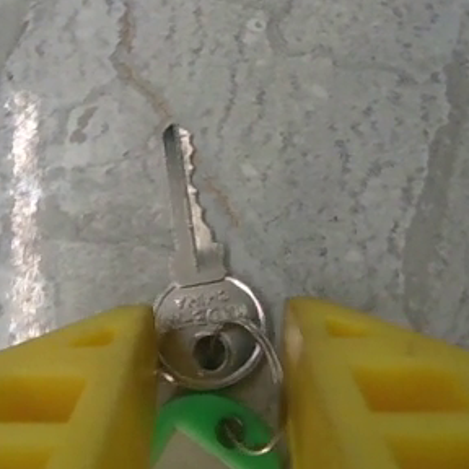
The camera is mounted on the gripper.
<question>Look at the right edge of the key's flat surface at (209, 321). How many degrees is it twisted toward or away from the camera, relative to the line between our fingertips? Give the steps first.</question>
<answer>Normal (right, down, forward): (-0.06, -0.21, -0.98)
Line between the fingertips: (1.00, -0.02, 0.02)
Result: 4 degrees toward</answer>
